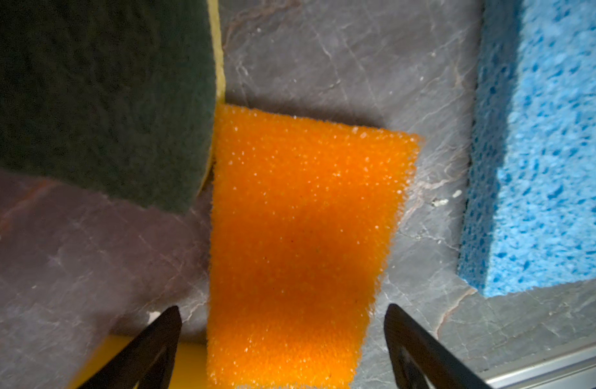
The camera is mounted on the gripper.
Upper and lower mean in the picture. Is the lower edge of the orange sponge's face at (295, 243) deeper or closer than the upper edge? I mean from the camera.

deeper

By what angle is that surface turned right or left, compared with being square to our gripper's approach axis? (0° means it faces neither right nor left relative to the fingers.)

2 degrees right

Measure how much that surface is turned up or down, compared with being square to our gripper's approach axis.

12 degrees up

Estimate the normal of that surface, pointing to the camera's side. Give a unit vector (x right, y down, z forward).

x=0.12, y=0.26, z=-0.96

